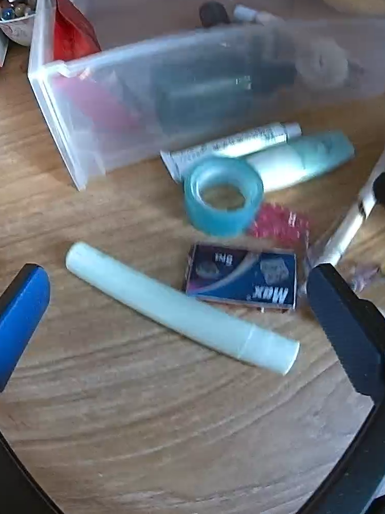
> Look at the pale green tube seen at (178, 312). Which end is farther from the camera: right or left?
left
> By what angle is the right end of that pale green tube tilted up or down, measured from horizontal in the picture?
down by 26°
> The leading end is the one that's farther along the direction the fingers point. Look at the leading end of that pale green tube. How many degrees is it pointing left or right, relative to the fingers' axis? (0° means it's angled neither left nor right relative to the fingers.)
left by 64°
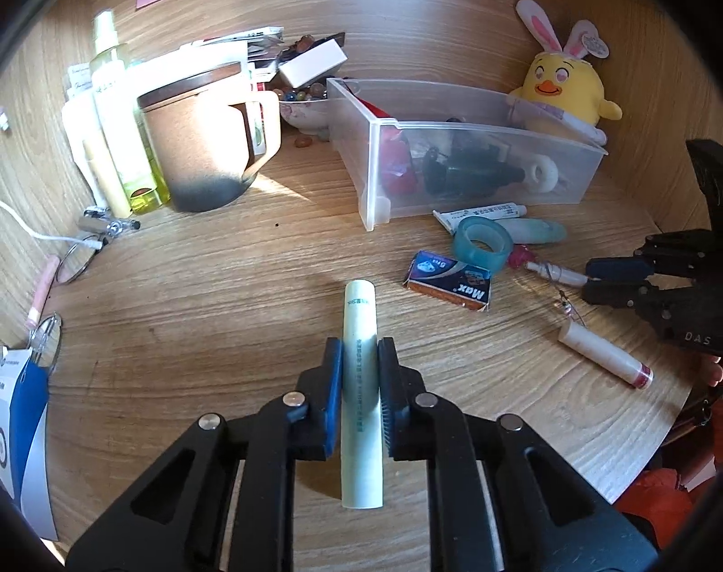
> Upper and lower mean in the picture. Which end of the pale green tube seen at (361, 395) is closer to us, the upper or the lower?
lower
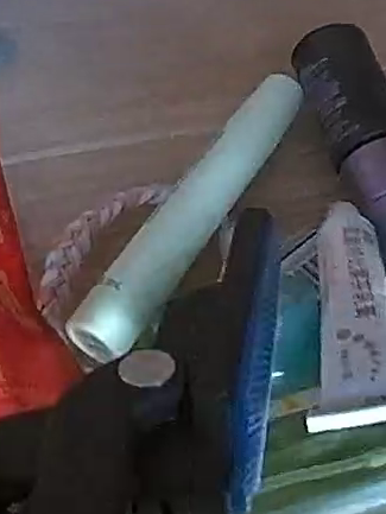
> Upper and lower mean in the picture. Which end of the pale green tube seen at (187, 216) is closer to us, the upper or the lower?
lower
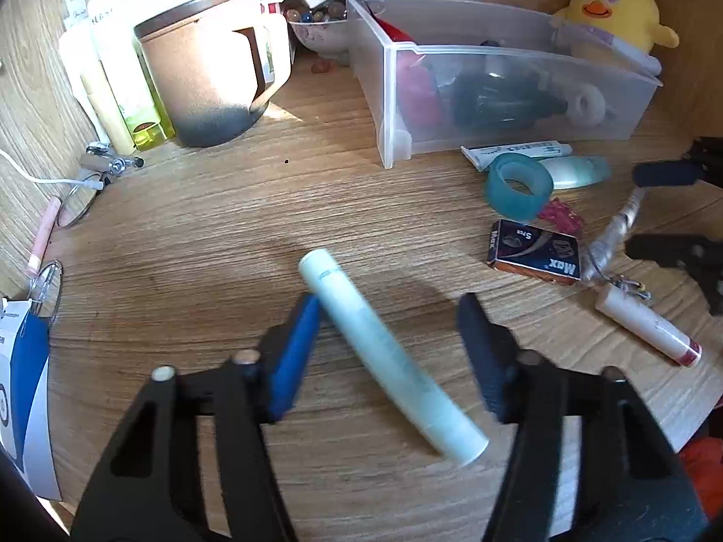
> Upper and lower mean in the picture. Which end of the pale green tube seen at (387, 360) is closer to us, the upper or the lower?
lower
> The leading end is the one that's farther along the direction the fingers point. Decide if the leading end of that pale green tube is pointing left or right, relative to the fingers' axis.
left
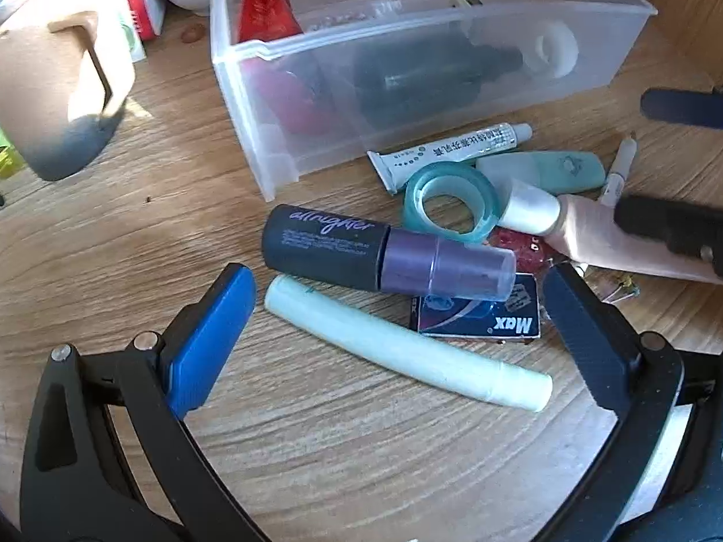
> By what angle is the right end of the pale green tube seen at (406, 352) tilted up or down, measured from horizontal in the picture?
down by 21°
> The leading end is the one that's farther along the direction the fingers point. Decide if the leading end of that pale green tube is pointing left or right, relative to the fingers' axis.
left
